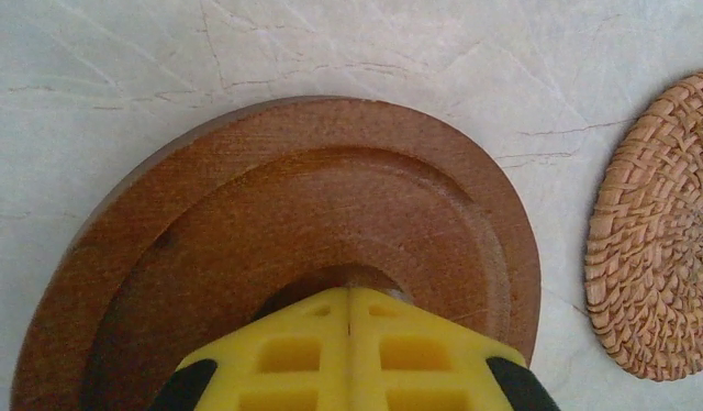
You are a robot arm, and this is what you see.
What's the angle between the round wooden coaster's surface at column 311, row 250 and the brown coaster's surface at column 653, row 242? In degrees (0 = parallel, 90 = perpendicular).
3°.

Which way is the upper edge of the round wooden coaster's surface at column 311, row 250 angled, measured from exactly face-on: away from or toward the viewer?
Toward.

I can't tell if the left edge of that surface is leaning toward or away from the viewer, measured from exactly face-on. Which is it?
Toward.

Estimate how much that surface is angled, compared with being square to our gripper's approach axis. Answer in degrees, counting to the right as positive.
20

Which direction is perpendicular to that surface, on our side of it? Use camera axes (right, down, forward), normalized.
(0.35, 0.29, -0.89)

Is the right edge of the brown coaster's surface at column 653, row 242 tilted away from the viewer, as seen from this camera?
Yes.

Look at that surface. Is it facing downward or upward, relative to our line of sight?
Down.

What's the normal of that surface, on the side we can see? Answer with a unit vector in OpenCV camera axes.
(0.40, 0.27, -0.88)

